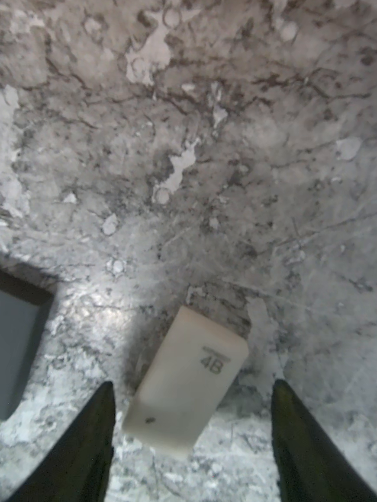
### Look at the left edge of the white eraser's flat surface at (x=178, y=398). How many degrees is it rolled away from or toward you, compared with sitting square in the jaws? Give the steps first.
Normal (right, down, forward): [-0.09, 0.24, -0.97]
Line between the fingertips: [1.00, 0.01, -0.03]
Result: 4° away.

